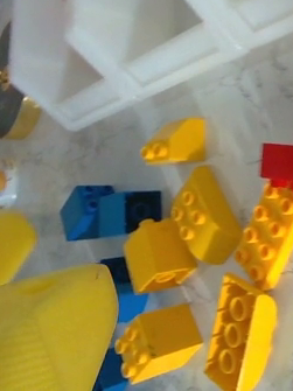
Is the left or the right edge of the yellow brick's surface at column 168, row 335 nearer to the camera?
left
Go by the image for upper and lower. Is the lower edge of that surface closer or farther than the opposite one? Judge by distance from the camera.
closer
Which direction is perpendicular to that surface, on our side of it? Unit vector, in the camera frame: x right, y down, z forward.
(0.39, -0.62, -0.68)
